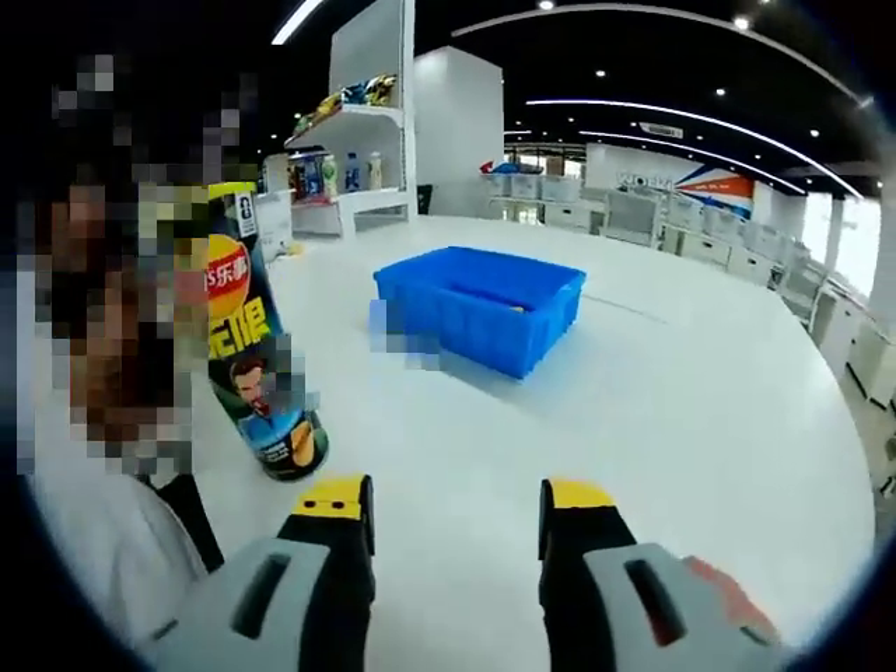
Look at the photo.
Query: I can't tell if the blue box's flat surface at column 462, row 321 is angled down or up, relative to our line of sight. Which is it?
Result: Down.
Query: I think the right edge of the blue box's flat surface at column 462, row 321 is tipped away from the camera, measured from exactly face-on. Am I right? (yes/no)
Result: No.
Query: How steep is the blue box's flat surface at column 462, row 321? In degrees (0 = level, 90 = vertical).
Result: 87 deg.
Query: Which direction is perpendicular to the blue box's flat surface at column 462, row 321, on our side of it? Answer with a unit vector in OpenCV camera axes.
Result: x=-0.64, y=0.46, z=-0.62
